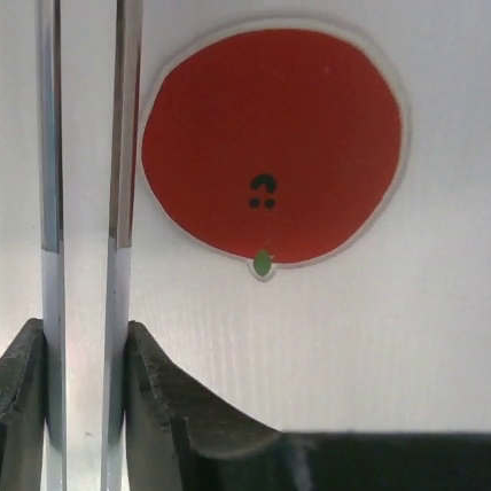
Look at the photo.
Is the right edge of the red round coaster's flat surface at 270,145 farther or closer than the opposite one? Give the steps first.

Normal (right, down, forward): [0.20, 0.25, -0.95]
Result: Farther.

